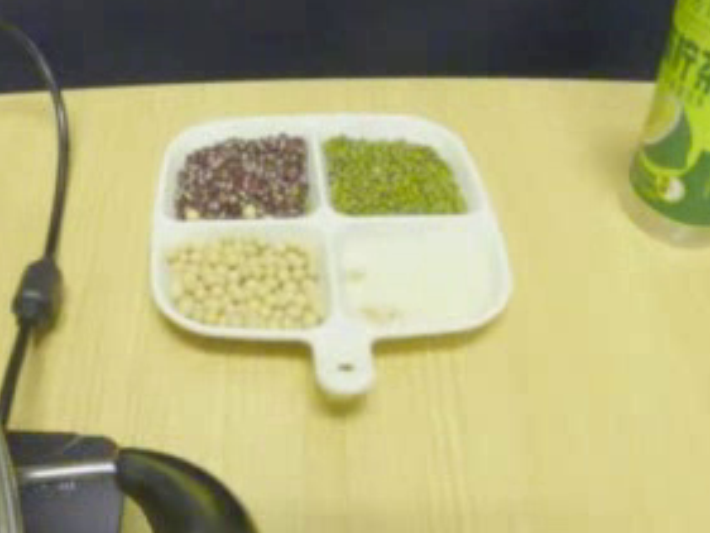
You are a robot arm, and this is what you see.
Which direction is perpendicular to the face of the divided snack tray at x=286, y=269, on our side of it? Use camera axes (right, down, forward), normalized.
(0.08, -0.67, -0.74)
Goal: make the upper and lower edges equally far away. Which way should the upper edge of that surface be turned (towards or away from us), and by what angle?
Turn it 42 degrees towards us
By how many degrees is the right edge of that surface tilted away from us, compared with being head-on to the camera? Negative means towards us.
1
